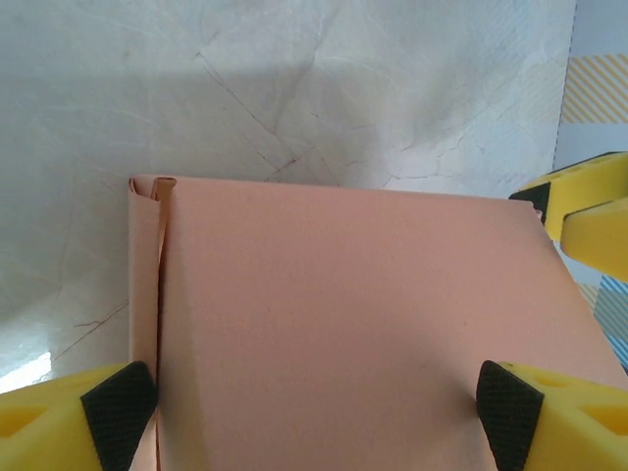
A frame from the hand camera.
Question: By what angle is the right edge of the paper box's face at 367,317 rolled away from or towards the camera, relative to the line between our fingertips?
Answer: Away from the camera by 25°.

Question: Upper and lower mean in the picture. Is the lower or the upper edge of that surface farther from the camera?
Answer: The upper edge.

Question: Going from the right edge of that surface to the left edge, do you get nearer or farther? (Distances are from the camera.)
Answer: Nearer.

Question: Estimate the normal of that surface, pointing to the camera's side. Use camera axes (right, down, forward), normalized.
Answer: [0.43, -0.51, -0.75]

